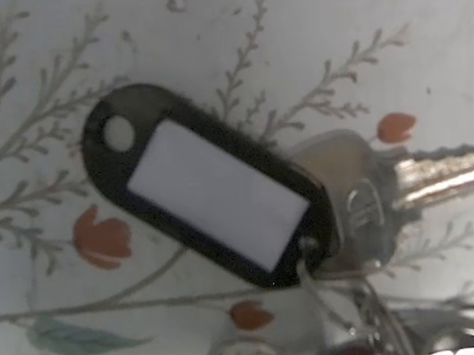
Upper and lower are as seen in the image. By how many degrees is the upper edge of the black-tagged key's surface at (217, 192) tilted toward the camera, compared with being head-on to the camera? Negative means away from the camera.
18
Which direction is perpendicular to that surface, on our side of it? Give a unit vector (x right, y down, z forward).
[-0.11, 0.28, -0.95]
